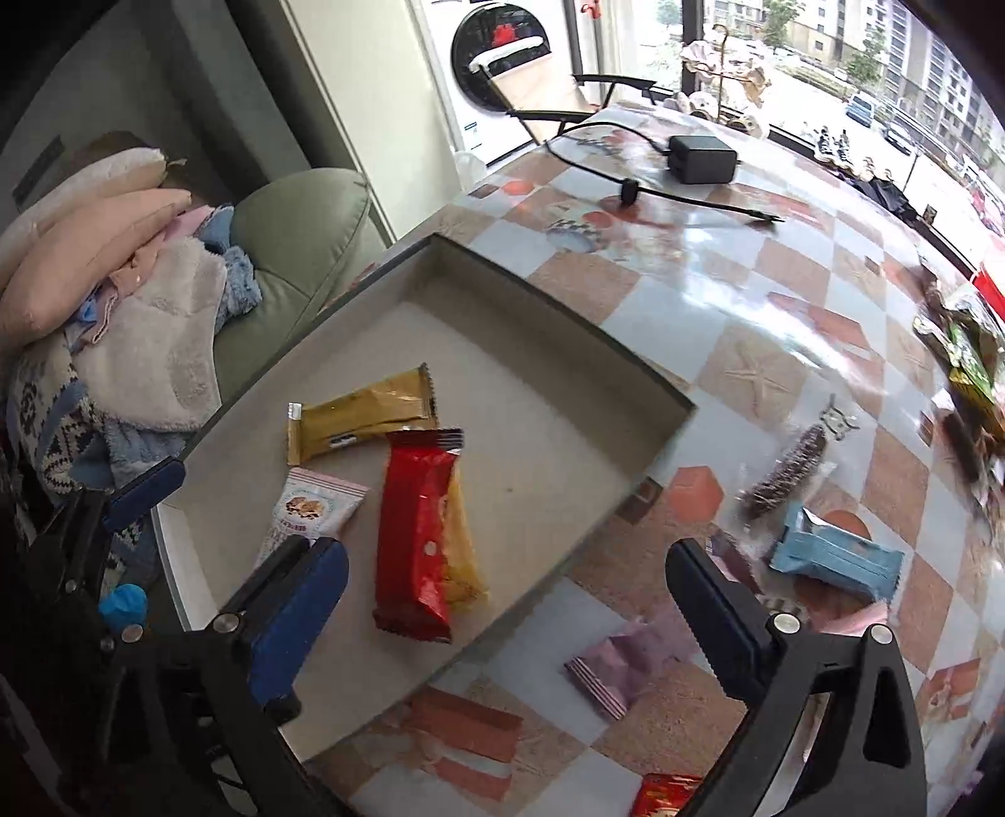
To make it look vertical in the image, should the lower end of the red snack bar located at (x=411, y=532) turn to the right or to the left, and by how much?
Turn it to the right by 4 degrees
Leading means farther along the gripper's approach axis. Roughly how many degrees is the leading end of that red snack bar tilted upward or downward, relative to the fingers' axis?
Upward by 57 degrees
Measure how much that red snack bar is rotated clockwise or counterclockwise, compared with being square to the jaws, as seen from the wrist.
Clockwise by 2 degrees
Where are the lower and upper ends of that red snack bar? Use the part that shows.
(x=406, y=639) and (x=420, y=424)
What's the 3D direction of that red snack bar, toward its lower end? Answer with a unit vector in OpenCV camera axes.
x=-0.04, y=0.93, z=-0.37
